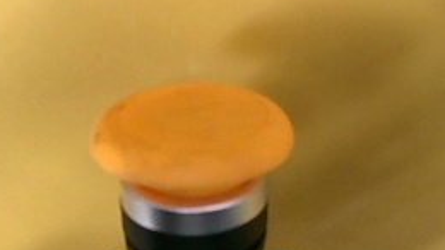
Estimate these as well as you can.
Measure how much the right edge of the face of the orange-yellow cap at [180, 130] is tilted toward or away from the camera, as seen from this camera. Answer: away by 3°
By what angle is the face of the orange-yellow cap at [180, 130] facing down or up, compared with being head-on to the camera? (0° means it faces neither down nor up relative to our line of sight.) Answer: up by 54°
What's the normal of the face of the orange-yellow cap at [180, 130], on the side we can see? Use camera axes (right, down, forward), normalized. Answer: x=0.06, y=-0.81, z=-0.58
